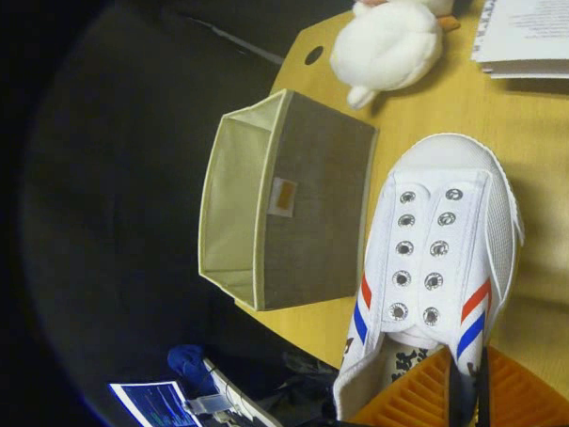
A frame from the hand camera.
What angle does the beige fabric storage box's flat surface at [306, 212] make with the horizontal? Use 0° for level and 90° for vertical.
87°
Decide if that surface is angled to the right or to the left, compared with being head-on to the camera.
Right
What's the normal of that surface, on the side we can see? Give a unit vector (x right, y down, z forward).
x=0.58, y=0.02, z=-0.81
